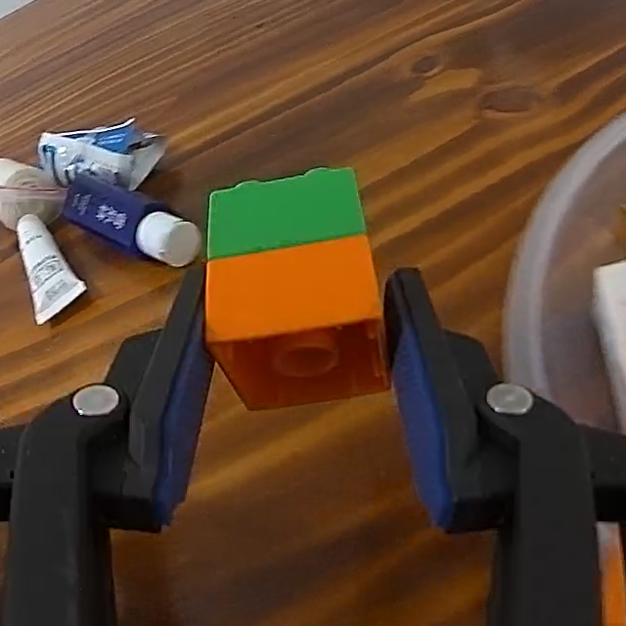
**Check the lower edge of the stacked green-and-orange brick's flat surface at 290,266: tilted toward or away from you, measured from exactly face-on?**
Toward me

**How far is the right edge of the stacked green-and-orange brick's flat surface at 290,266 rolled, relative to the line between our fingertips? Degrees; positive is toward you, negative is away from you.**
10

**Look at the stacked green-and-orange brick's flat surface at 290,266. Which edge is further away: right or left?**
The left edge

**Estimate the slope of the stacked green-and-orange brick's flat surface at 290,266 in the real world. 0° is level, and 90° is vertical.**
10°

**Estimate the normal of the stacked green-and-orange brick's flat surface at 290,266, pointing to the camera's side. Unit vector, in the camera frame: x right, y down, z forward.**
(-0.16, -0.49, -0.86)

